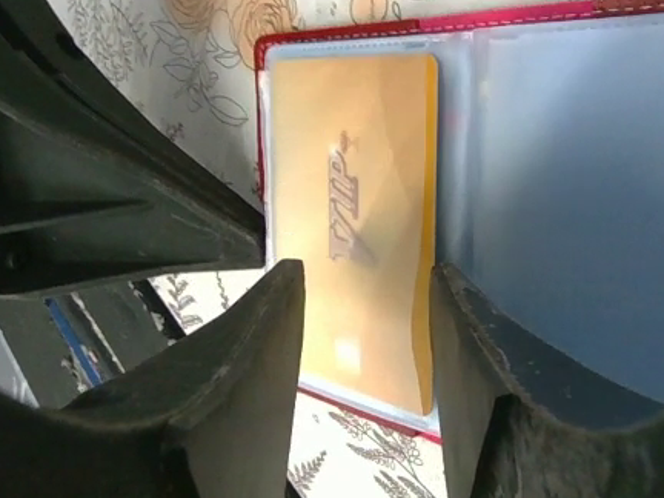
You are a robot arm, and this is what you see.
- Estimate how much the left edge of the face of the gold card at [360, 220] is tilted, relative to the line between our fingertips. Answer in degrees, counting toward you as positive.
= -40
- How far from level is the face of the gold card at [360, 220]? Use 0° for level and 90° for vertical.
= 2°
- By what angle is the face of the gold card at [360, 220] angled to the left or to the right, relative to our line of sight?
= 41° left
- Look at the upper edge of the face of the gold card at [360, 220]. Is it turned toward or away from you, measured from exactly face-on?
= toward
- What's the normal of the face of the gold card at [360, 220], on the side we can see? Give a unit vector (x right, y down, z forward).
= [-0.68, 0.15, -0.71]
